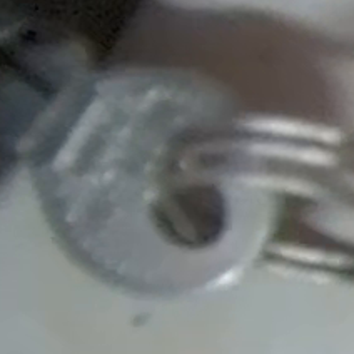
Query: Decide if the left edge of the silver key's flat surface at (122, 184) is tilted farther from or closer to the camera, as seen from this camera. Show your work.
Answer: Normal (right, down, forward): x=-0.60, y=0.22, z=-0.77
Result: farther
